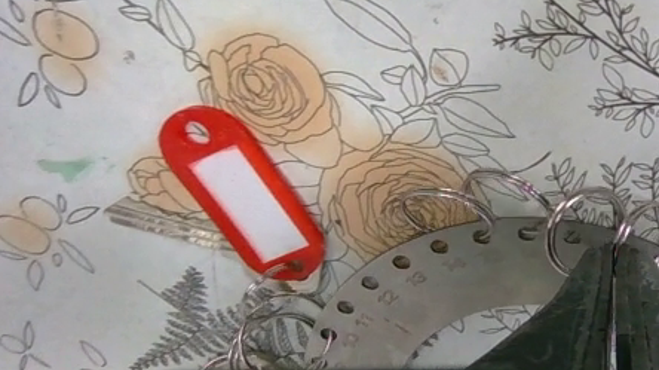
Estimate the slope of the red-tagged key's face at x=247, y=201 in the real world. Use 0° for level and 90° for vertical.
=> 3°
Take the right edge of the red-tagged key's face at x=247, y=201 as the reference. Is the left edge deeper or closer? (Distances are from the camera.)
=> deeper
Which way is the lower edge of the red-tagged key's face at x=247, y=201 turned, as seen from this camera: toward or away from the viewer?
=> away from the viewer
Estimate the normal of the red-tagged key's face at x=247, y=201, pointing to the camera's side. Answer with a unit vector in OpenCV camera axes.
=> (-0.31, 0.49, -0.82)
